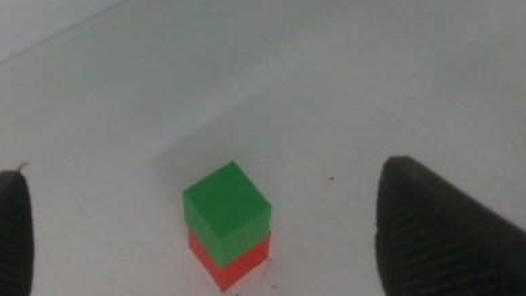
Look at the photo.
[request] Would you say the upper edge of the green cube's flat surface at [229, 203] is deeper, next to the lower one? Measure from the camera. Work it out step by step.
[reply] Normal (right, down, forward): x=0.03, y=-0.56, z=-0.83
Result: yes
